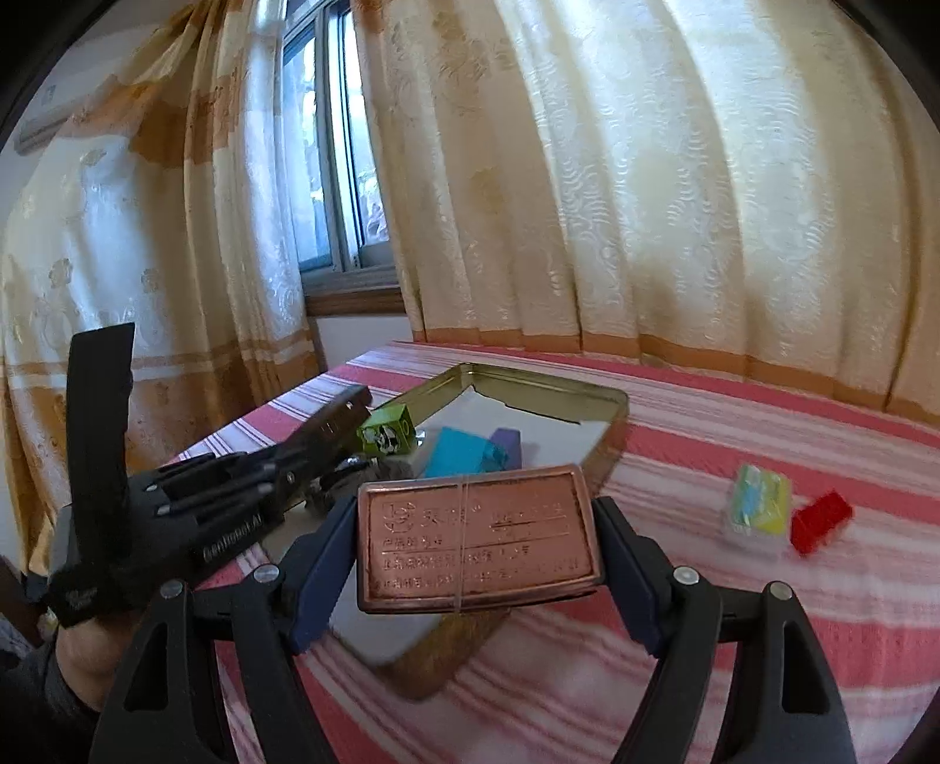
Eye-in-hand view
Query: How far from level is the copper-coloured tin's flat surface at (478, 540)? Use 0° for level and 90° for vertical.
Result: 26 degrees.
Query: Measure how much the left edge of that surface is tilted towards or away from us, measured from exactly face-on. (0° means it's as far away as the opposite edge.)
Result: 2 degrees away from us.
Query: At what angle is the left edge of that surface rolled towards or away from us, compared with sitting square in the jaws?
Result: 3 degrees away from us.
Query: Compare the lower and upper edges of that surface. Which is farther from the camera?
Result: The upper edge.
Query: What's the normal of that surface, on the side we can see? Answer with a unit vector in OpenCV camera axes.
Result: (-0.06, -0.66, -0.75)
